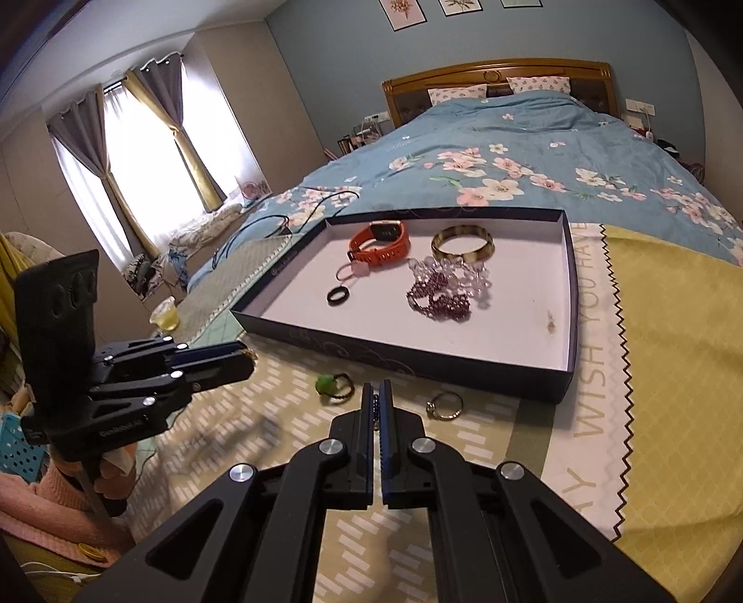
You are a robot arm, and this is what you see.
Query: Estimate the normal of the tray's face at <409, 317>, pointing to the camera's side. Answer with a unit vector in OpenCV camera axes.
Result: x=-0.32, y=-0.73, z=-0.61
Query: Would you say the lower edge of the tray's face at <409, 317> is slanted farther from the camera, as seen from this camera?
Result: no
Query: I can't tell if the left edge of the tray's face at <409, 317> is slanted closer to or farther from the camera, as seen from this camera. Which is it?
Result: farther
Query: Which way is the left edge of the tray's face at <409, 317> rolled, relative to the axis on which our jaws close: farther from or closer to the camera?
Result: farther
